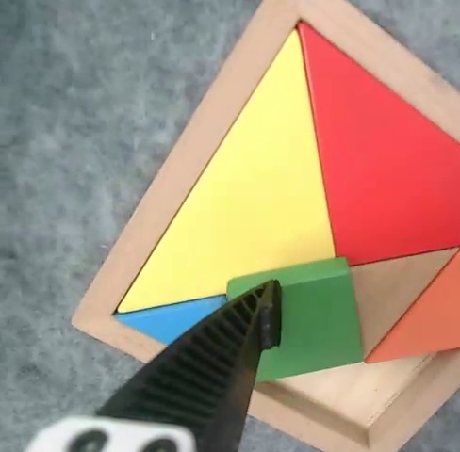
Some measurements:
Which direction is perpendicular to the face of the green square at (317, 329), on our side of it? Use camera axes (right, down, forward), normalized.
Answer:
x=-0.09, y=0.40, z=-0.91
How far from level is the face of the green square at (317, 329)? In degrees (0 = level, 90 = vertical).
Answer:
5°
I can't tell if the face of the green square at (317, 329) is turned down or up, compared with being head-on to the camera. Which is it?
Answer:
Down
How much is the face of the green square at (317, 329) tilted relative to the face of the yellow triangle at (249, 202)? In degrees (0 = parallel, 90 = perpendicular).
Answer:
5°
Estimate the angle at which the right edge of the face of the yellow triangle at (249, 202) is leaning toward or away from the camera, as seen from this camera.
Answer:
Toward by 5°
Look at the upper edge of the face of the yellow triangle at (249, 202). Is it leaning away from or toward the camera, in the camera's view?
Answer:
Toward
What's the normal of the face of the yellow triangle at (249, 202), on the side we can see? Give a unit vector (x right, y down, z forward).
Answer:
x=-0.12, y=0.32, z=-0.94
